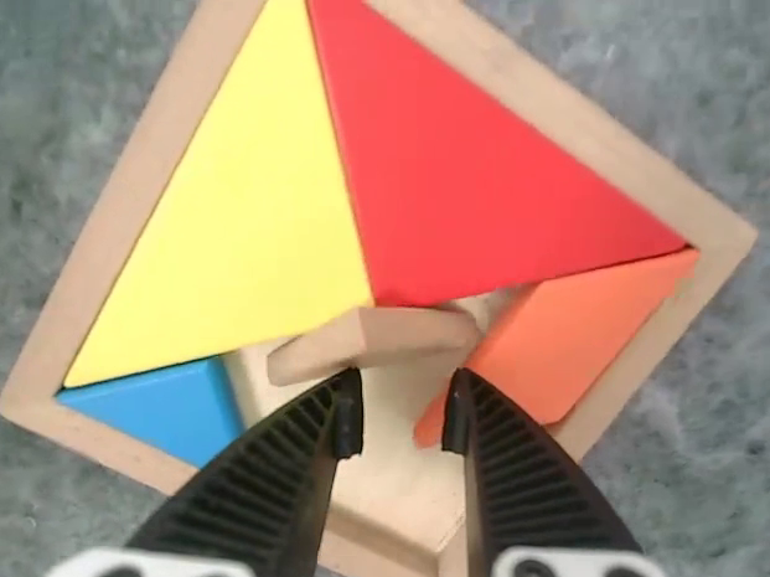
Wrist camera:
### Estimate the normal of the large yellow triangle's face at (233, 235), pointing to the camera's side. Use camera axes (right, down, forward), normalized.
x=0.00, y=0.24, z=-0.97

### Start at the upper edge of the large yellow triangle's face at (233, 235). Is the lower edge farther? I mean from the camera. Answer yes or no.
yes

